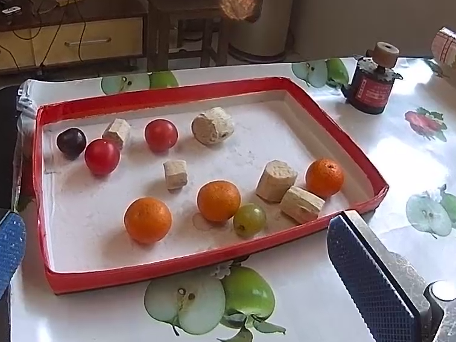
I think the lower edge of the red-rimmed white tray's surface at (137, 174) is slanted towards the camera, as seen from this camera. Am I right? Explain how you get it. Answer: Normal (right, down, forward): (0.14, -0.71, -0.69)
Result: yes
